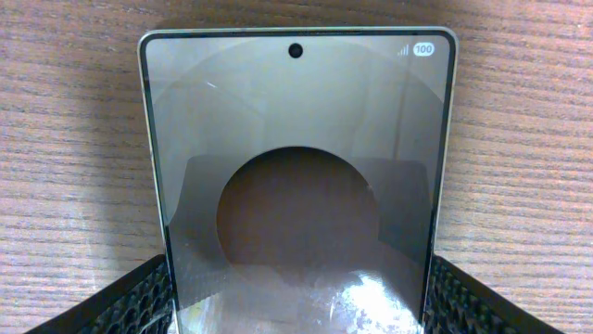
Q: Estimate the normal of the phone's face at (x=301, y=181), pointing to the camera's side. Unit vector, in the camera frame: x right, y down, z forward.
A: x=0.02, y=0.25, z=-0.97
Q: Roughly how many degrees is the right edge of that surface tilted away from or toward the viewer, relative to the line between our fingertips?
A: 2° away
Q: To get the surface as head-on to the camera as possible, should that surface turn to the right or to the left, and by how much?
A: turn it 2° left
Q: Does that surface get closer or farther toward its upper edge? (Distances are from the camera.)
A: closer
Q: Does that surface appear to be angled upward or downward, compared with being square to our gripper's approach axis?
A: up
